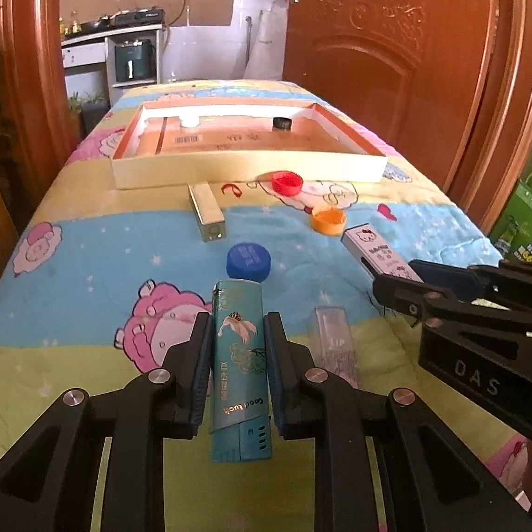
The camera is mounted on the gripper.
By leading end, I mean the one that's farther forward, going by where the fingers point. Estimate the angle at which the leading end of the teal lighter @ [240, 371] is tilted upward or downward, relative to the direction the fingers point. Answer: 32 degrees upward
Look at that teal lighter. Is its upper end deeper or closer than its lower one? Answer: deeper
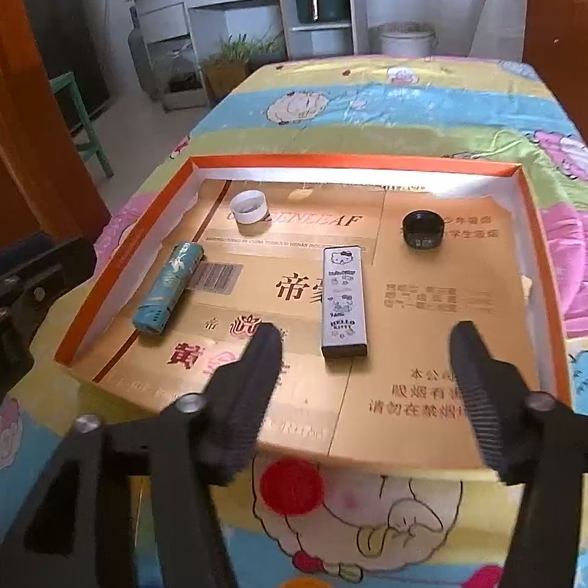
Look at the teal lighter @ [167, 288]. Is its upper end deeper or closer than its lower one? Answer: deeper
